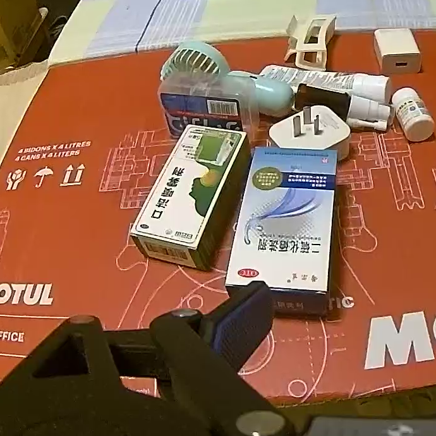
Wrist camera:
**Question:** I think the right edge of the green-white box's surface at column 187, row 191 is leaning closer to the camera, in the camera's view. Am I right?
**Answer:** yes

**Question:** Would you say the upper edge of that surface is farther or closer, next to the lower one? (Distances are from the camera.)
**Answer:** farther

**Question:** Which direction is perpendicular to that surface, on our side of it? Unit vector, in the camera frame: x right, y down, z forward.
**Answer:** (-0.20, -0.58, -0.79)

